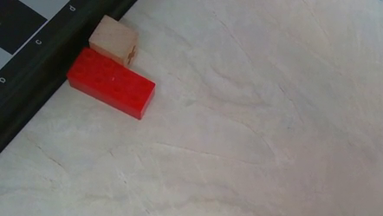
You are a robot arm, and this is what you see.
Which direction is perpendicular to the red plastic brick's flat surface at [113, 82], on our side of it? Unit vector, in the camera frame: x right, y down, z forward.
(0.14, -0.28, -0.95)
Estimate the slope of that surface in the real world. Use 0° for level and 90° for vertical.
9 degrees
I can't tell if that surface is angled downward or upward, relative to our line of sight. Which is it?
Up
